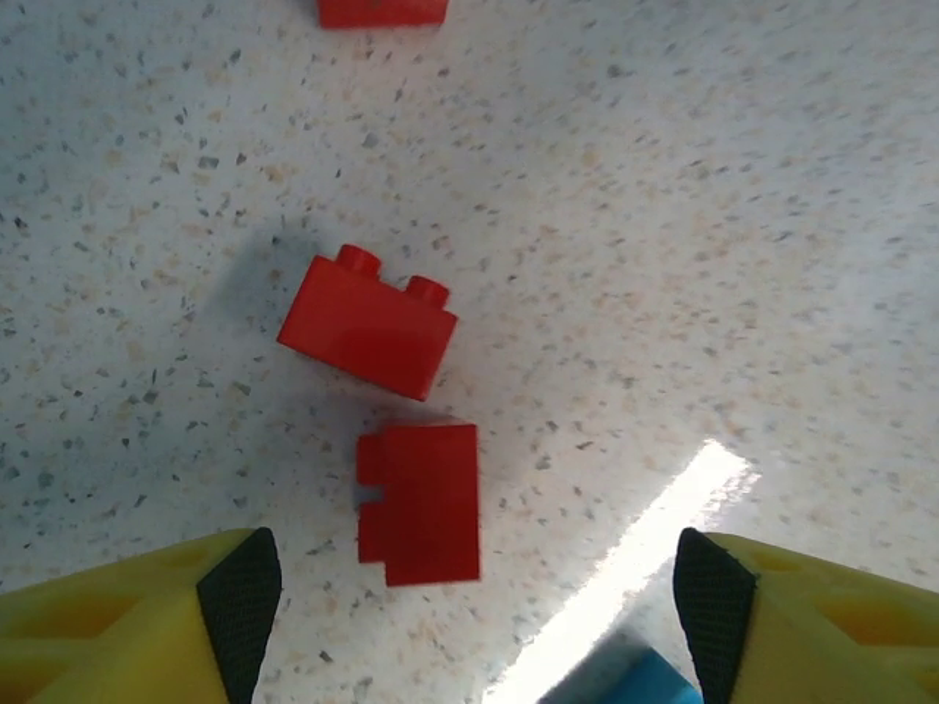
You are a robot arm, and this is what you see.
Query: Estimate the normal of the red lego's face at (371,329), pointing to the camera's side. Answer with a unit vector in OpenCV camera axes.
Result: x=0.18, y=-0.07, z=-0.98
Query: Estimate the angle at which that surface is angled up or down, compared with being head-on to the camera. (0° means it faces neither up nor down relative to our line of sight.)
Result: 6° up
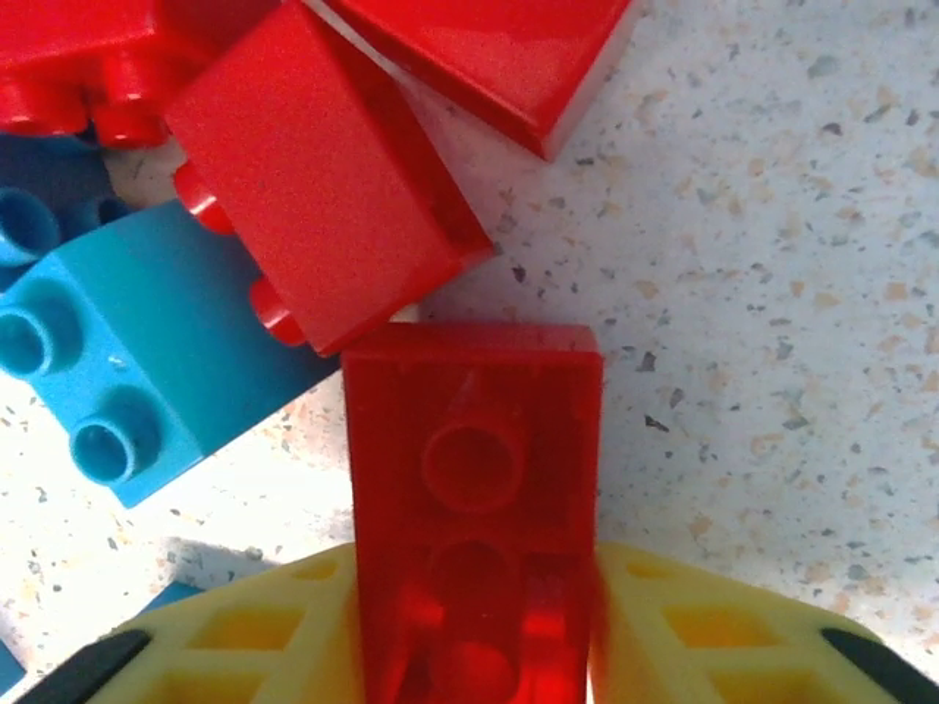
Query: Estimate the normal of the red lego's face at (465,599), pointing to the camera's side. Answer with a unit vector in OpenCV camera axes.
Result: x=-0.07, y=0.19, z=-0.98
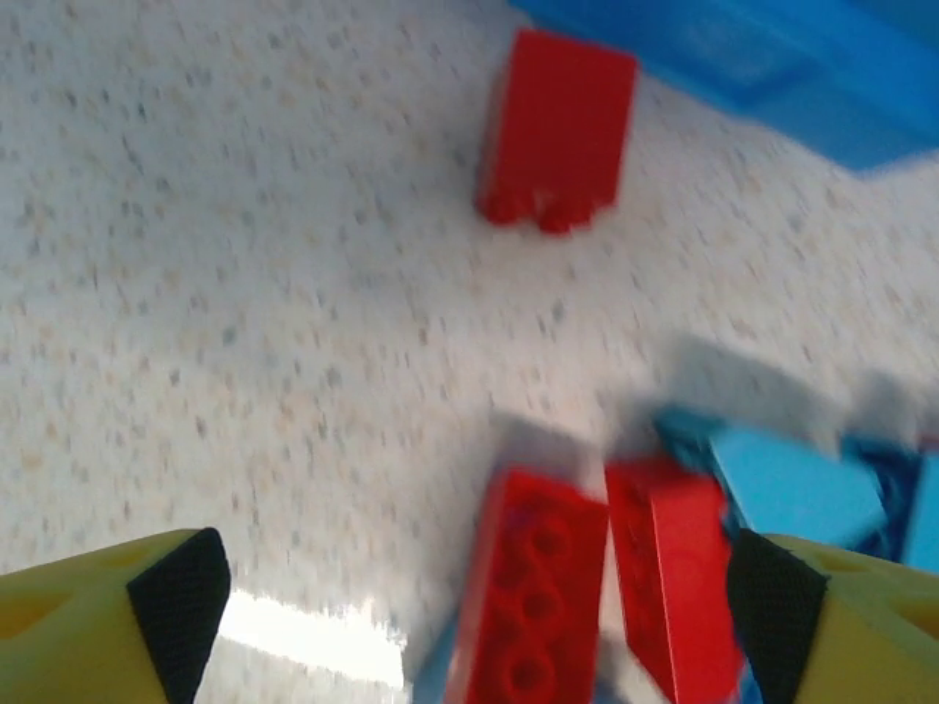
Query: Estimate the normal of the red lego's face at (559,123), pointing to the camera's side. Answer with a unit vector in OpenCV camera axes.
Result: x=0.13, y=0.06, z=-0.99
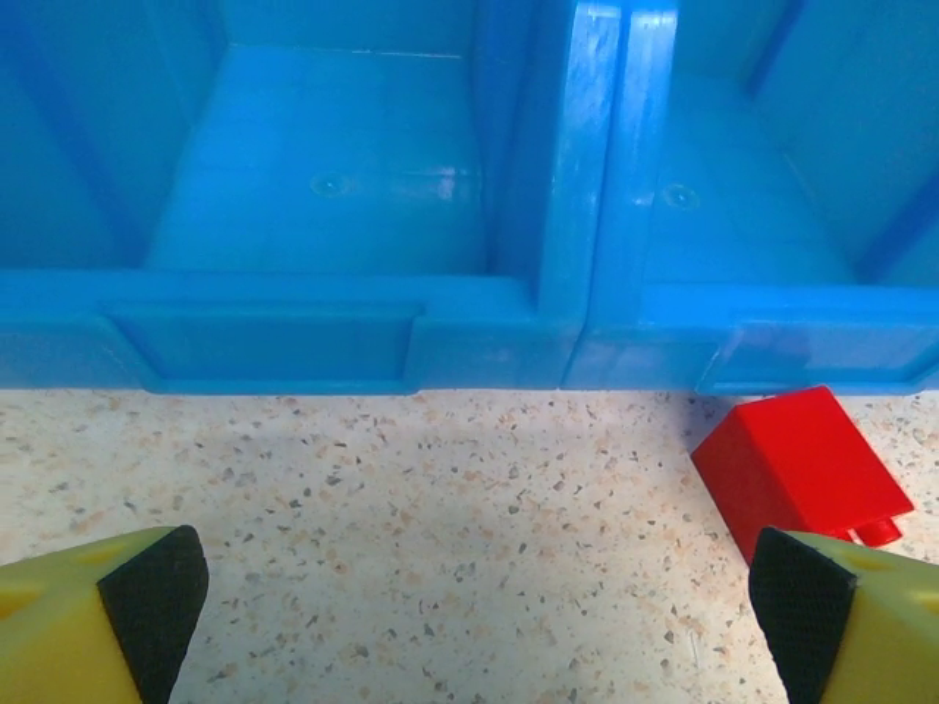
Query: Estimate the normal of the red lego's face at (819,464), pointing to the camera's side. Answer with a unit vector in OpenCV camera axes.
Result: x=0.05, y=-0.57, z=-0.82
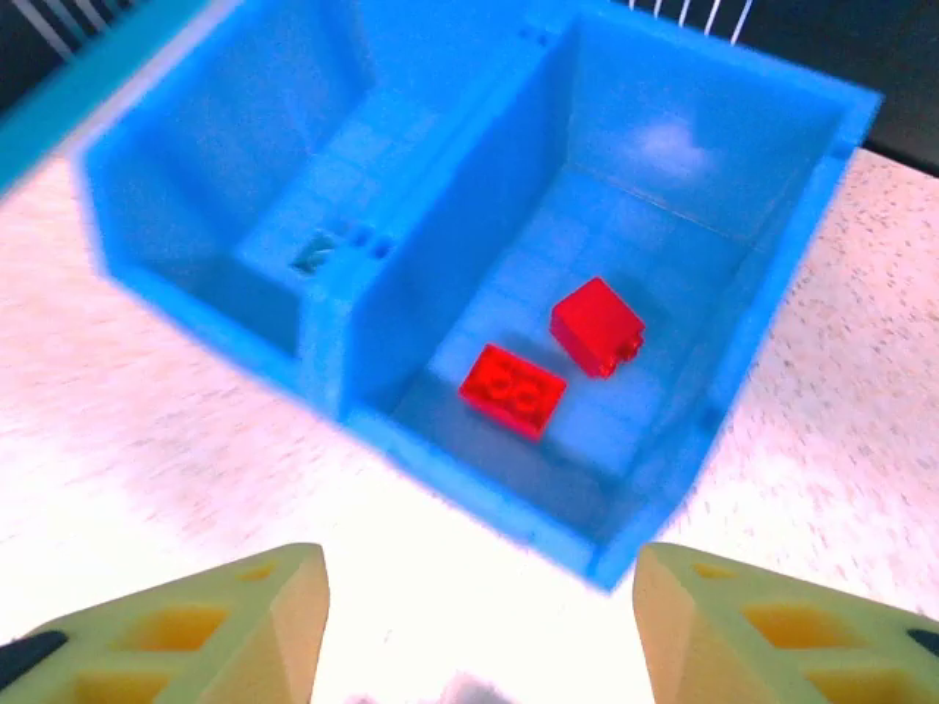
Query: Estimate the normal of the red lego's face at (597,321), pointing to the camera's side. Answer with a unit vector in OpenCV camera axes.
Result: x=-0.05, y=-0.34, z=-0.94
